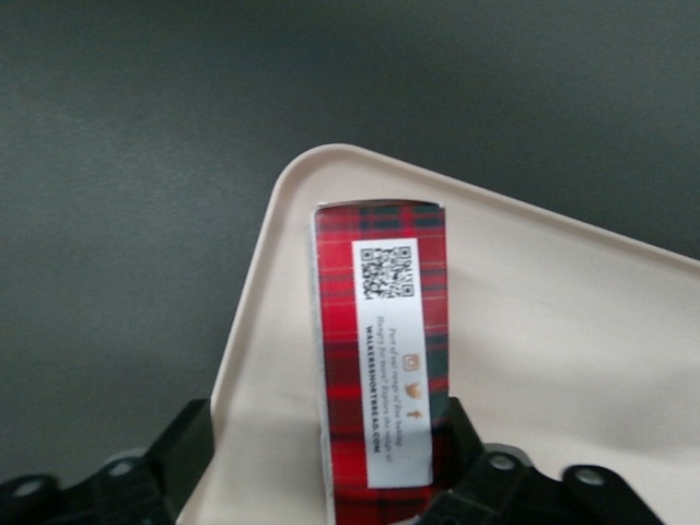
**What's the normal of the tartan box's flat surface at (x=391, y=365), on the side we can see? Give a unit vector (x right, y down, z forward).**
x=0.01, y=0.05, z=-1.00

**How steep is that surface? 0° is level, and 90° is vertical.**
6°.

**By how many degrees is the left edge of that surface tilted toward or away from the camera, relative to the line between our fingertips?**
Toward the camera by 1°.

